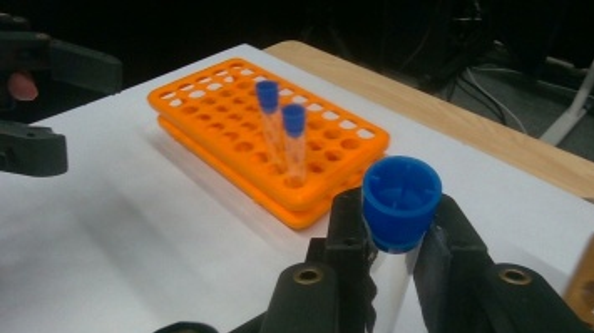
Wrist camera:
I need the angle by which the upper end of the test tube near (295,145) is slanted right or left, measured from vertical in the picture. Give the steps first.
Ends: upper (292,104); lower (297,185)
Result: left by 3 degrees
